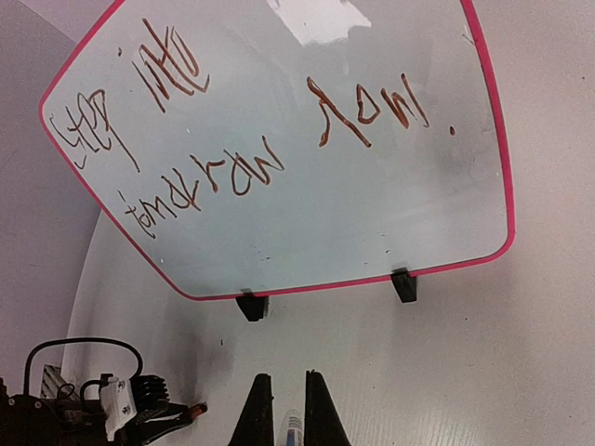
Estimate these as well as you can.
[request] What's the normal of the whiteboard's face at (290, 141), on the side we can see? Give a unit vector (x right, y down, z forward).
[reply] x=-0.22, y=0.68, z=-0.70
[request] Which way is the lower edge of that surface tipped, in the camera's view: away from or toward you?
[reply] Away from me
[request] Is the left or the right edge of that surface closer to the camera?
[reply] The right edge
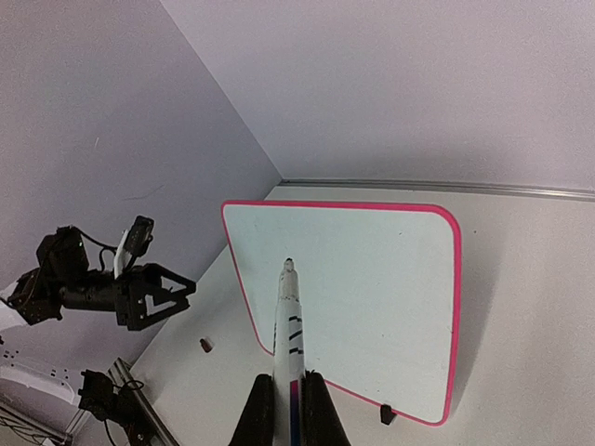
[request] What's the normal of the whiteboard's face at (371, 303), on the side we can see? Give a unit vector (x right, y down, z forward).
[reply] x=-0.54, y=0.41, z=-0.74
